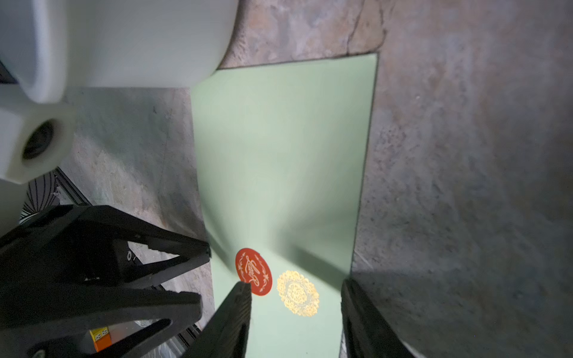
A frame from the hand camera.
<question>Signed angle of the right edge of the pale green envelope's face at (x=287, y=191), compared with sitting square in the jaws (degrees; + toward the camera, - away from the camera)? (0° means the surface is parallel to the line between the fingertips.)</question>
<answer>30</answer>
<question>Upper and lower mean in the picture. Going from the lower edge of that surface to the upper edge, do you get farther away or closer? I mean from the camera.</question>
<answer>closer</answer>
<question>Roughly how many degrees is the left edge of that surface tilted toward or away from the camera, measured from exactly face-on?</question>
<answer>33 deg away from the camera</answer>
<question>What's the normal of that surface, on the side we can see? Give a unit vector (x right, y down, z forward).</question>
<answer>(-0.52, 0.27, -0.81)</answer>
